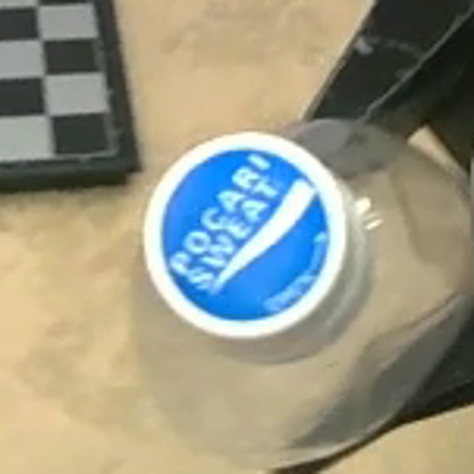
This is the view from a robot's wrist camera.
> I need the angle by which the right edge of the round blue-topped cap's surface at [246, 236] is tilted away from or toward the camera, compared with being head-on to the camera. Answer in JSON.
{"direction": "toward", "degrees": 9}
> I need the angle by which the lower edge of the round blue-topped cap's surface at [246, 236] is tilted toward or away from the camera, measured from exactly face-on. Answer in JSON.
{"direction": "toward", "degrees": 8}
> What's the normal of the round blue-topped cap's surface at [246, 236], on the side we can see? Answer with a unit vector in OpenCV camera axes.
(-0.17, -0.13, -0.98)
